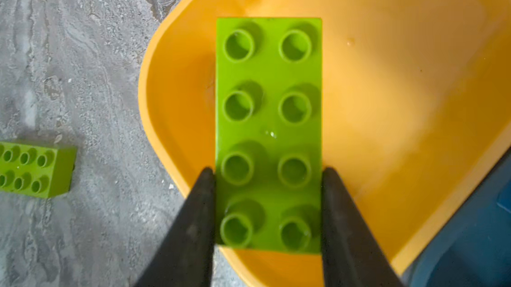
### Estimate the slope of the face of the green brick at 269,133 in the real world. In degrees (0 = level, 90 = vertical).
15 deg

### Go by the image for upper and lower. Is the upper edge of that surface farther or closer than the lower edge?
closer

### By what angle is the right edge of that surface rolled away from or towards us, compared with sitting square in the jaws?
3 deg towards

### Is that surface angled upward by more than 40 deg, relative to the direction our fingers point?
no

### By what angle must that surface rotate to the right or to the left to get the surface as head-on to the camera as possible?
turn it 3 deg right

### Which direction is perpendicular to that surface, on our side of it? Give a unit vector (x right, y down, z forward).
[-0.09, 0.31, -0.95]

